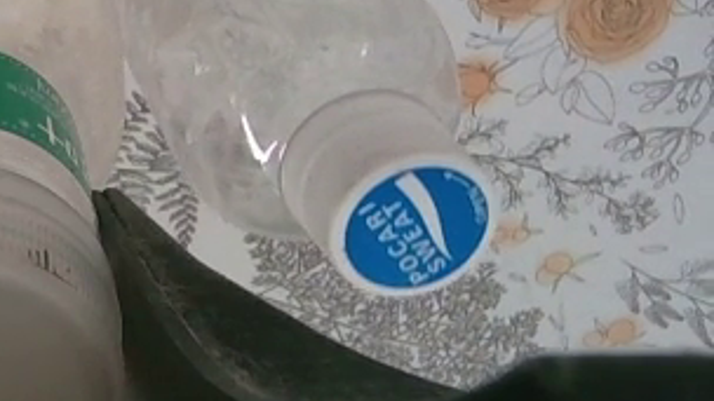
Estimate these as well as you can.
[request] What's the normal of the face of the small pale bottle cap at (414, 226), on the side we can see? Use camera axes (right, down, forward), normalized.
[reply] x=0.37, y=0.49, z=-0.79
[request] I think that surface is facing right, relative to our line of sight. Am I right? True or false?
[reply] True
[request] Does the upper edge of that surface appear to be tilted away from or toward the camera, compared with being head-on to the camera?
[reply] Toward the camera
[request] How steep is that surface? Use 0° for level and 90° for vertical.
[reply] 1°
